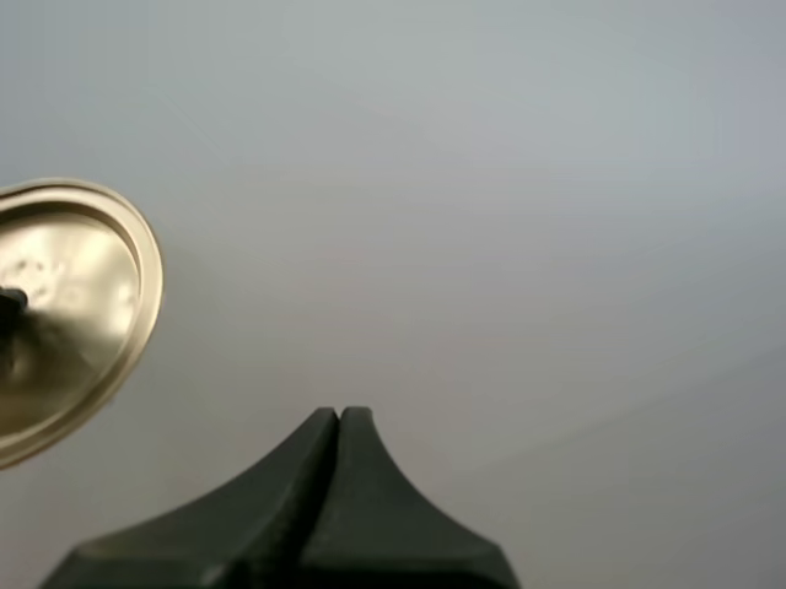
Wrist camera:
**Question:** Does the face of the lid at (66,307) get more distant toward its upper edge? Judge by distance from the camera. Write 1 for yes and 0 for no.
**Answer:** 1

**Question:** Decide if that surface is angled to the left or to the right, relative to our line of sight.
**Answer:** to the left

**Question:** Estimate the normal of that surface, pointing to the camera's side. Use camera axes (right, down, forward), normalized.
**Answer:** (-0.09, -0.43, -0.90)

